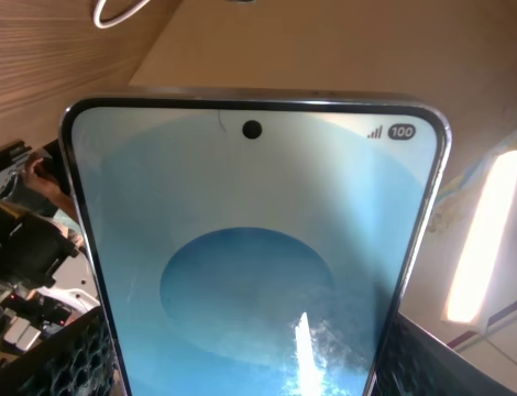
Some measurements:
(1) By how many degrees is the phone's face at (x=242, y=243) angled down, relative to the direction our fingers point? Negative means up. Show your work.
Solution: Normal (right, down, forward): (0.00, 0.44, -0.90)
Fingers: (-0.02, -0.44, 0.90)
Result: 0
